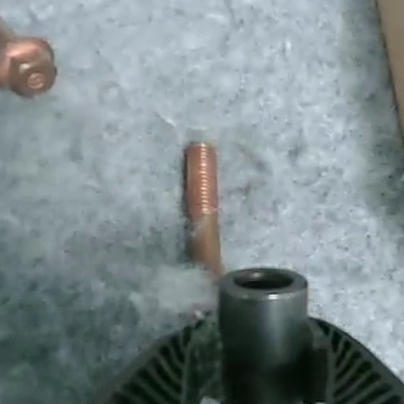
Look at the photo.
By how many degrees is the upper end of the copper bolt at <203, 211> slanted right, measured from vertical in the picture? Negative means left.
-3
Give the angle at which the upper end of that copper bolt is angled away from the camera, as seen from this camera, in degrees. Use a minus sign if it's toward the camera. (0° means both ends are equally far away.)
24
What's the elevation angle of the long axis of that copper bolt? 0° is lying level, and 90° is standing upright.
1 degree
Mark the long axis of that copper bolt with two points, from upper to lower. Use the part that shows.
<199, 142> and <207, 278>
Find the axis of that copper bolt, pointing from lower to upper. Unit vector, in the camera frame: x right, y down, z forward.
(-0.05, -0.91, 0.41)
